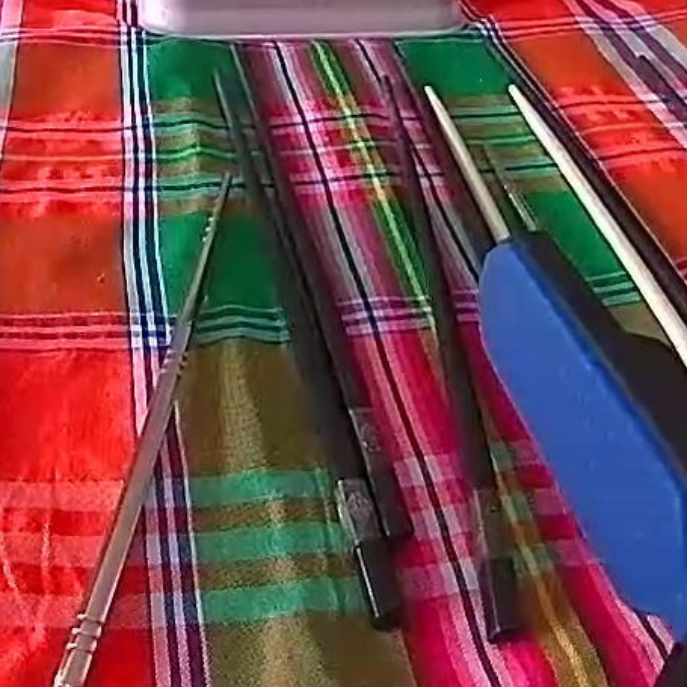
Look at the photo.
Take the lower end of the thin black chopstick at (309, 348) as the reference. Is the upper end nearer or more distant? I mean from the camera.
More distant.
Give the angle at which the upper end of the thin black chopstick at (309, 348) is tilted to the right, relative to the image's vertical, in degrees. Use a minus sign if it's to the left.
-17
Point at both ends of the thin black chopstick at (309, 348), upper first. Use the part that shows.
(221, 66) and (390, 627)
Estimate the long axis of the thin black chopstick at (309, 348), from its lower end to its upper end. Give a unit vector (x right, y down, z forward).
(-0.25, -0.71, 0.66)
